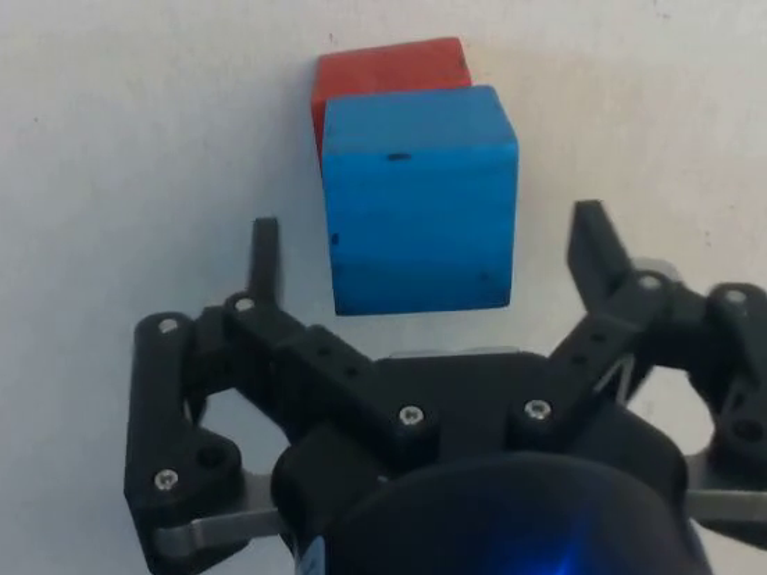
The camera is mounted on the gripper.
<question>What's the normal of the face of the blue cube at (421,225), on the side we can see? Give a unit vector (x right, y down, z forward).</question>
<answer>(-0.01, 0.50, -0.86)</answer>
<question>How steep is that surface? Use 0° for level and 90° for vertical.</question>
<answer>0 degrees.</answer>
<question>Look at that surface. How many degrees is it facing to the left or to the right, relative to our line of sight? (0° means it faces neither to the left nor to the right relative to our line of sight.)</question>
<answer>2 degrees to the right.</answer>
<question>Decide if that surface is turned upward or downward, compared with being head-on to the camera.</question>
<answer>Downward.</answer>
